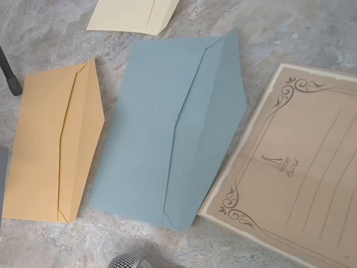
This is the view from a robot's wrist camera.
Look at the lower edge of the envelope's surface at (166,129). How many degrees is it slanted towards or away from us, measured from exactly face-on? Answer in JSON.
{"direction": "towards", "degrees": 27}
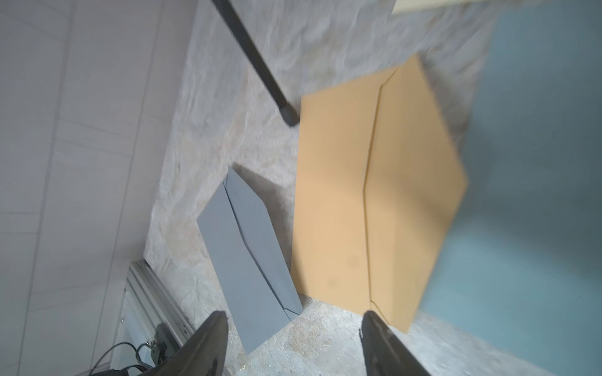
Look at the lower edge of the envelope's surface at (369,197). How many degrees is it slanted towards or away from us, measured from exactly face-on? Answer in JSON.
{"direction": "towards", "degrees": 5}
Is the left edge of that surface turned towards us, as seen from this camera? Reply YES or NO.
NO
